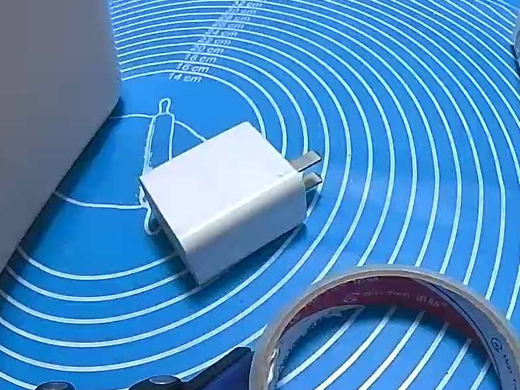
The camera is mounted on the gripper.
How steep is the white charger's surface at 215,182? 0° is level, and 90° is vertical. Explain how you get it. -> Normal (right, down, forward): [-0.10, -0.63, -0.77]
Up: [-0.12, -0.66, -0.74]
Result: 2 degrees
